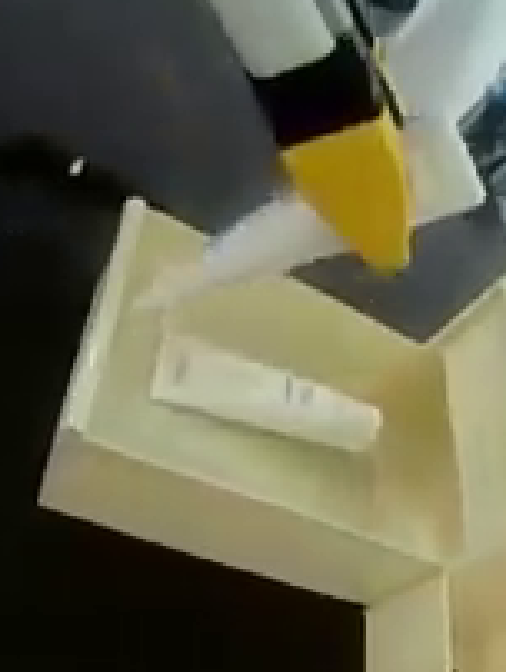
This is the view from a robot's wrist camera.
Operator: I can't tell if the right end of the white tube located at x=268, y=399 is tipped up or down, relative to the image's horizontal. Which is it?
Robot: Down
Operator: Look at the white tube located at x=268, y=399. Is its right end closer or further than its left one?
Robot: Further
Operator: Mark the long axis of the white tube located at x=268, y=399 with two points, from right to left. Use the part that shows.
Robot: x=379, y=435 and x=156, y=365
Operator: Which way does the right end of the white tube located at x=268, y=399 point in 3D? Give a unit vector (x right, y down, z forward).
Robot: x=0.94, y=0.31, z=0.15
